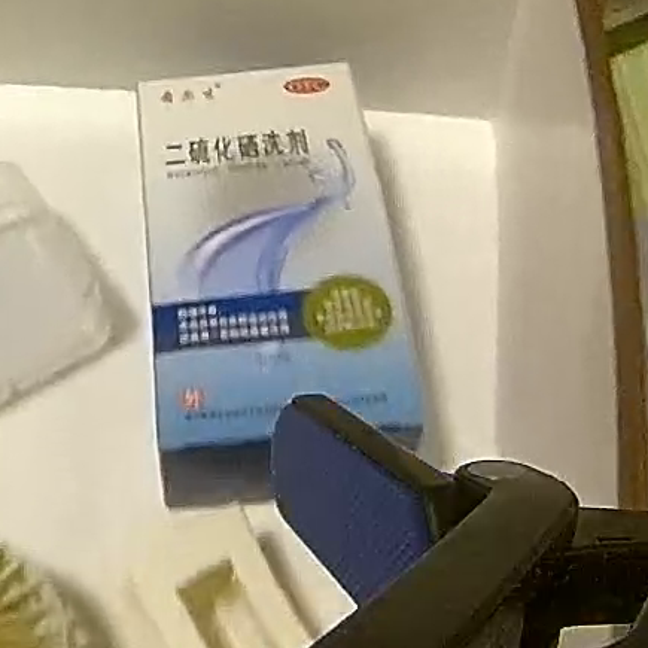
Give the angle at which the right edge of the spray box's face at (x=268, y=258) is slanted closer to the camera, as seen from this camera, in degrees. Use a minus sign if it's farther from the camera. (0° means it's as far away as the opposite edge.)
-1
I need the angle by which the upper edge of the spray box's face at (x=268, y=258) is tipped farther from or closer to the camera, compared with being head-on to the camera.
Farther by 35 deg.
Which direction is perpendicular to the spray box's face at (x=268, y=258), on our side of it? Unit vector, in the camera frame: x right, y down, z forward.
(0.06, -0.52, -0.85)
